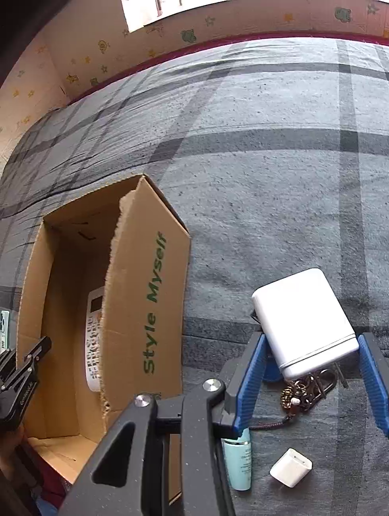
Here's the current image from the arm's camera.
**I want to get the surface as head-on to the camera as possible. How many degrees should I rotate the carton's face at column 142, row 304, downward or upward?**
Turn it 2 deg downward.

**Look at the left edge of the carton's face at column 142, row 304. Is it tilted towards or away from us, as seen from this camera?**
Towards us.

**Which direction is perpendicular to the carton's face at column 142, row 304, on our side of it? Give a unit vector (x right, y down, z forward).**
x=0.89, y=-0.08, z=-0.46

